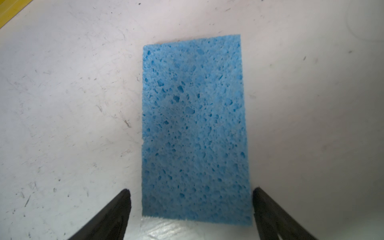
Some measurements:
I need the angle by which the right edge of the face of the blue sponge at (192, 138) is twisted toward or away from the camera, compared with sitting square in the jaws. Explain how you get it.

Normal (right, down, forward): (-0.13, -0.08, -0.99)
Line between the fingertips: (1.00, 0.00, 0.01)
Result: toward by 8°

